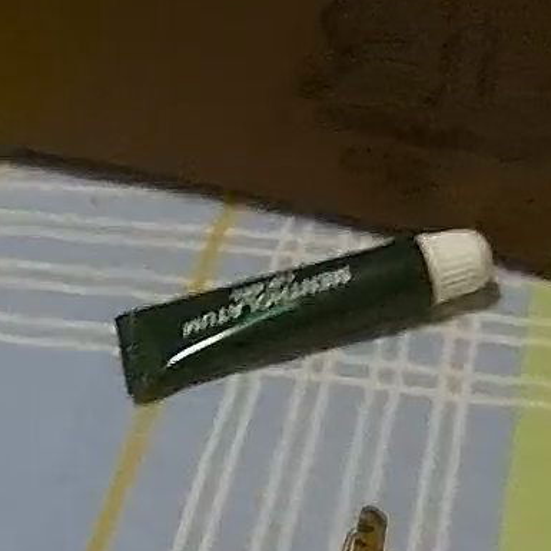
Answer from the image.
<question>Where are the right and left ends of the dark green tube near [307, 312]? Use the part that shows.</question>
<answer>[494, 259] and [119, 368]</answer>
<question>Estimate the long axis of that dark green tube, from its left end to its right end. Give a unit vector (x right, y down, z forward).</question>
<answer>(0.96, -0.28, 0.07)</answer>
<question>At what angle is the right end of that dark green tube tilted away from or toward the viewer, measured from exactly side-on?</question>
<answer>5° away</answer>
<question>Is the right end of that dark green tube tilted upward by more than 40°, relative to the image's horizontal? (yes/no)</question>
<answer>no</answer>
